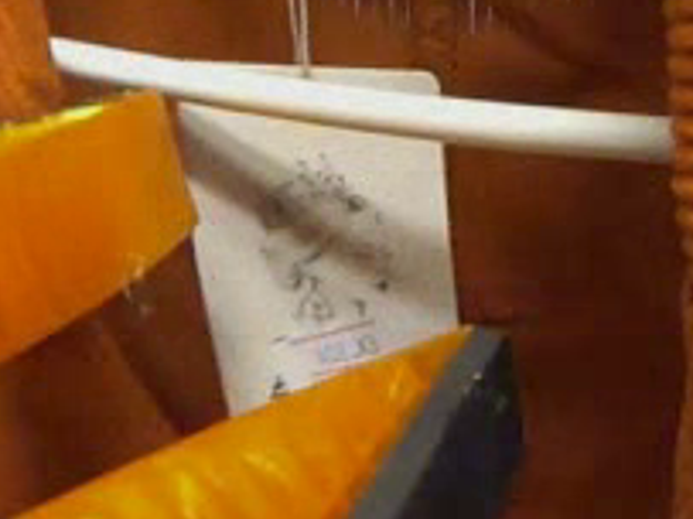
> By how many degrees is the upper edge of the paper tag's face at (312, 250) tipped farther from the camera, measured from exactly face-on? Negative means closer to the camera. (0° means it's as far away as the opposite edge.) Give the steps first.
Normal (right, down, forward): x=-0.20, y=0.40, z=-0.90
Result: -24
